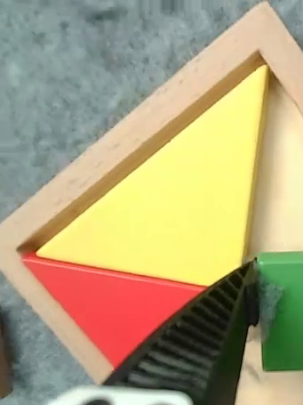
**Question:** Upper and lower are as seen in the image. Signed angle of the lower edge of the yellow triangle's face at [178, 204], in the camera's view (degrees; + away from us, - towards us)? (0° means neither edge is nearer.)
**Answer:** 10

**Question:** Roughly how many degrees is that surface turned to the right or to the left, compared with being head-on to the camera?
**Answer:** 21 degrees left

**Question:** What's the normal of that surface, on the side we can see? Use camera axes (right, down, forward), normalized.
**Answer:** (-0.40, 0.16, -0.90)

